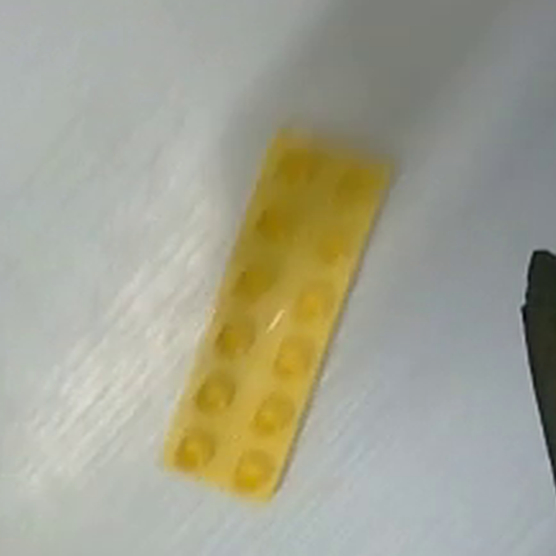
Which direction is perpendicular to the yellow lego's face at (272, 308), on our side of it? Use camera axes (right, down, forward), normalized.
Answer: x=-0.16, y=0.17, z=-0.97
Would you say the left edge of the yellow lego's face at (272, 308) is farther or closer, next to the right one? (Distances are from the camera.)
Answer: farther
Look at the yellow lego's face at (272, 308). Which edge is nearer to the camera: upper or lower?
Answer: the upper edge
